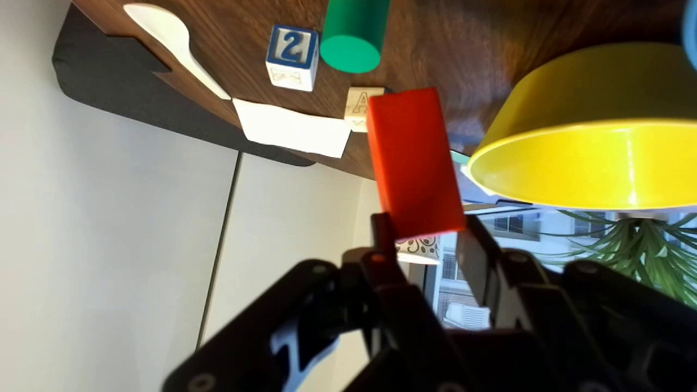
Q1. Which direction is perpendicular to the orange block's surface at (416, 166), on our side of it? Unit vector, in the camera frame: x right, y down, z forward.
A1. (0.01, -0.19, -0.98)

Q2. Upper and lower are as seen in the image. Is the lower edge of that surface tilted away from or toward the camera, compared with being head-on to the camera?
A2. toward

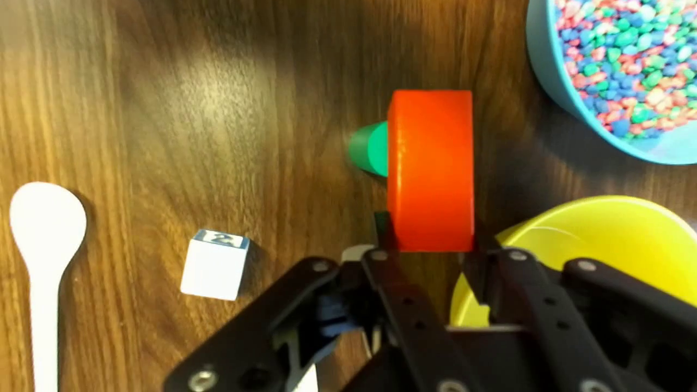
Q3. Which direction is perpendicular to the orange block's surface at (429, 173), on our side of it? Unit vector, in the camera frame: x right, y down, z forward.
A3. (-0.07, -0.03, -1.00)

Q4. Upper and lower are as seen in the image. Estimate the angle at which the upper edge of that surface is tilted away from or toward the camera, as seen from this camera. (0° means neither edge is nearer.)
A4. 5 deg away

